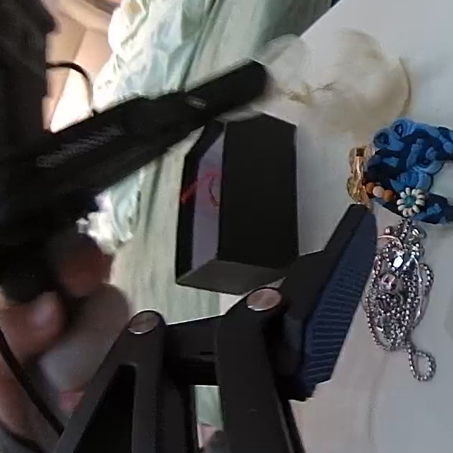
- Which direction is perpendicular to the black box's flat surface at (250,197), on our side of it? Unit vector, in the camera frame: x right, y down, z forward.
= [0.39, -0.28, -0.88]
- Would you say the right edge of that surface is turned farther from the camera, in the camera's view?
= Yes.
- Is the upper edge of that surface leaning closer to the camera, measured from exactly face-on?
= No.
